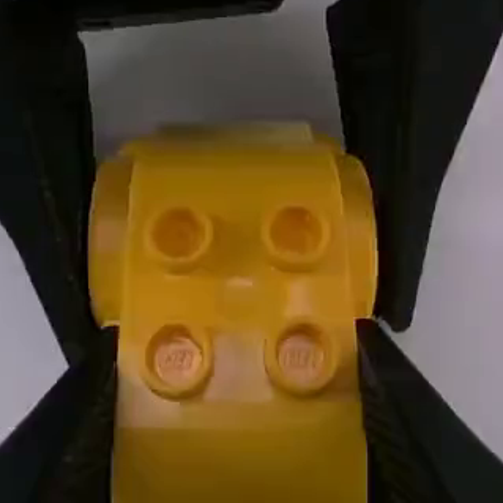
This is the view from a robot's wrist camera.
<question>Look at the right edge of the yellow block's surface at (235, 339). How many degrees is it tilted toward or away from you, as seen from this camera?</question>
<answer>Away from me by 1 deg</answer>
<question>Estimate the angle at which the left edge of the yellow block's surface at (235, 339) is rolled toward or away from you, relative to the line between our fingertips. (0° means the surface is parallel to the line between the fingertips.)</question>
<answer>Toward me by 3 deg</answer>
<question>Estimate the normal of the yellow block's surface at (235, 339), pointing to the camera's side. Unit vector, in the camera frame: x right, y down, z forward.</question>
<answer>[0.05, -0.25, -0.97]</answer>
